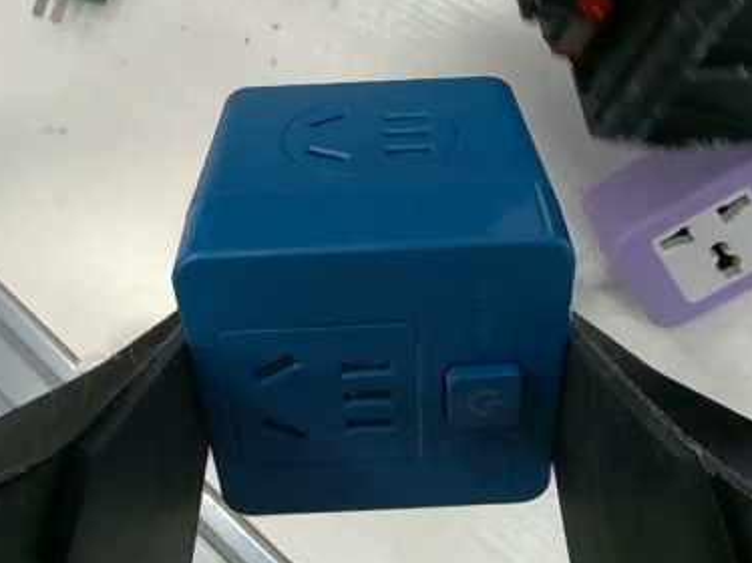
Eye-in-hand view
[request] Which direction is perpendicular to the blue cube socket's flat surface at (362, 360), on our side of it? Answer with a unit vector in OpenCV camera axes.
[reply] (0.02, 0.55, -0.83)
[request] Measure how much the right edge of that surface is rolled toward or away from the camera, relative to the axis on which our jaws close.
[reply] 2° away.
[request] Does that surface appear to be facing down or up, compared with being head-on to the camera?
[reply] Down.
